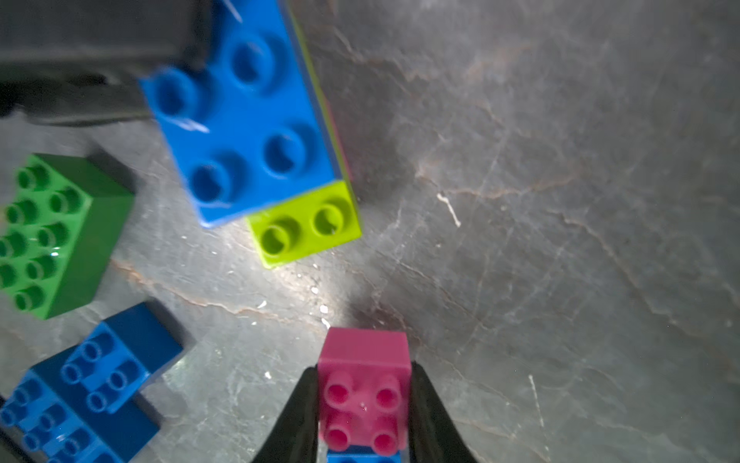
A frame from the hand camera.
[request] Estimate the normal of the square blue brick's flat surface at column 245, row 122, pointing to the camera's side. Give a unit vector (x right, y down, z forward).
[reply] (0.04, 0.21, -0.98)
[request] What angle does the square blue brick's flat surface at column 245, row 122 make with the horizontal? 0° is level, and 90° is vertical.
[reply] 8 degrees
